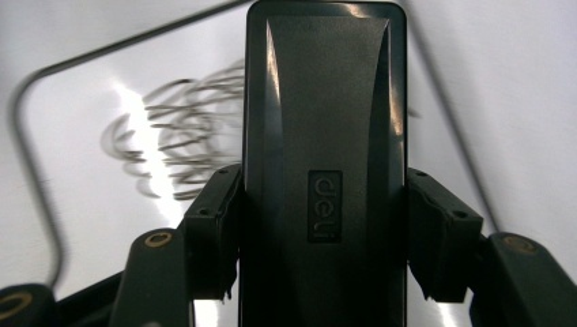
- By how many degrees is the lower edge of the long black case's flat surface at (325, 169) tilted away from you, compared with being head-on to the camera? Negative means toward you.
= -2
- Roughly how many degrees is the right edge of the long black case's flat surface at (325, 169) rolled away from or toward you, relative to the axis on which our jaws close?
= Toward by 1°
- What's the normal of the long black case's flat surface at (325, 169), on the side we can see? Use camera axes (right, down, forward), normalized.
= [-0.01, -0.06, -1.00]
